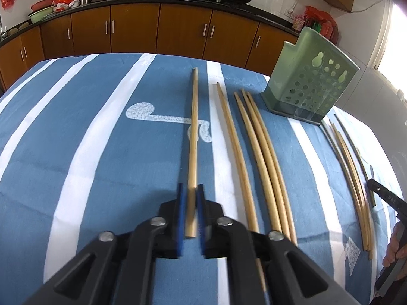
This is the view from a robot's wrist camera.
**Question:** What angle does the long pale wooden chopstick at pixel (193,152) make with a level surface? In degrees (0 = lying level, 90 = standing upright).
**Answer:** 0°

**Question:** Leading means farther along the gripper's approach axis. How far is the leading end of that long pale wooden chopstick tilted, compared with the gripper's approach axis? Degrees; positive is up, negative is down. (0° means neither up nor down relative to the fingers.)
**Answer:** 36

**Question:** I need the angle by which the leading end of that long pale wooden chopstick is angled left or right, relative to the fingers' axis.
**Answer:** 3° right

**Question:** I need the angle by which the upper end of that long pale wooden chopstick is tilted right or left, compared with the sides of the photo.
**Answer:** 2° right

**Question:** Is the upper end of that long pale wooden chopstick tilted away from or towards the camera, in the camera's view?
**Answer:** away

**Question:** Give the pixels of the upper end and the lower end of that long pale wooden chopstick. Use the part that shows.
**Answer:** (196,67) and (190,237)

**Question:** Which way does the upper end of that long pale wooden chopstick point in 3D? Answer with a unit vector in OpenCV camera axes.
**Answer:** (-0.01, -0.79, 0.61)

